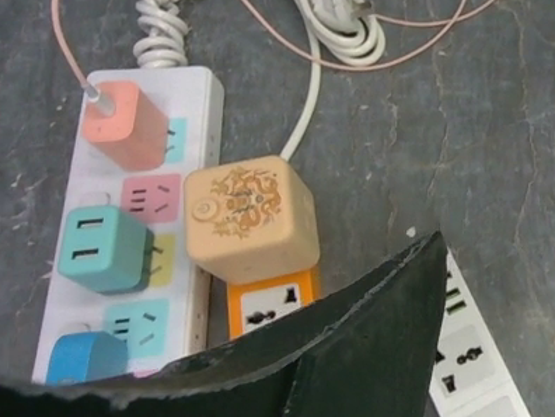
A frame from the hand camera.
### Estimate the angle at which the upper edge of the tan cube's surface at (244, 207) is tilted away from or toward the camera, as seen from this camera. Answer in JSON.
{"direction": "away", "degrees": 23}

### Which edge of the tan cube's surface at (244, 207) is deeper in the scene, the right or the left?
The left edge.

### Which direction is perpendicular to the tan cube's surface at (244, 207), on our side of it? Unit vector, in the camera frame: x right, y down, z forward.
(-0.30, -0.36, -0.88)

